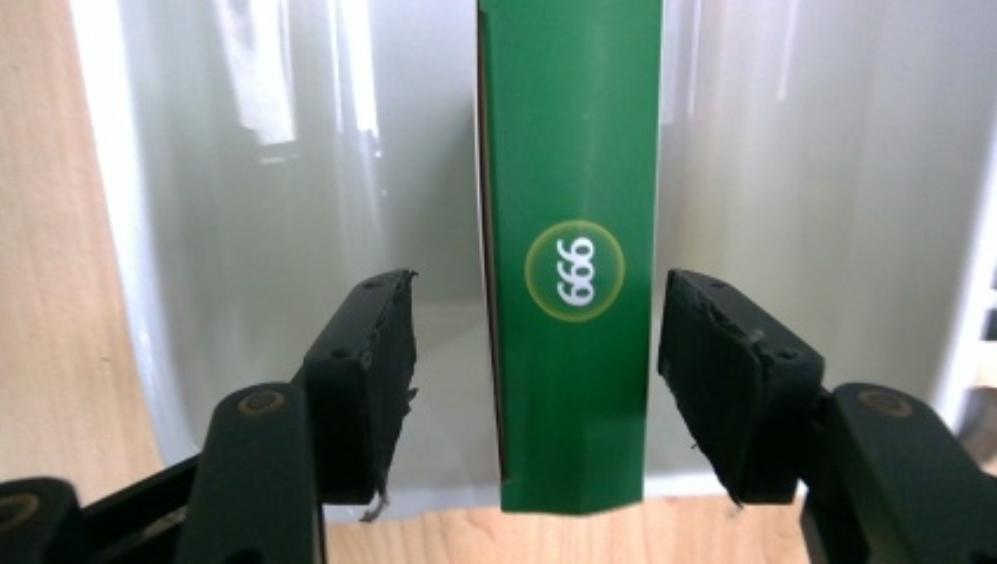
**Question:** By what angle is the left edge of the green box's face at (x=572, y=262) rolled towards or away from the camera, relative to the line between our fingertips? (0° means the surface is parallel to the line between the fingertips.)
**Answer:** away from the camera by 1 degree

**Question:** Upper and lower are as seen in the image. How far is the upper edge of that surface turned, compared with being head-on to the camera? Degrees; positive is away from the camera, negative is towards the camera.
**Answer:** -9

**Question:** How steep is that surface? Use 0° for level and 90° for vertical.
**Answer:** 4 degrees

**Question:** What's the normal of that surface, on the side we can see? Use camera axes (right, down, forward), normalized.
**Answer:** (0.00, 0.20, -0.98)

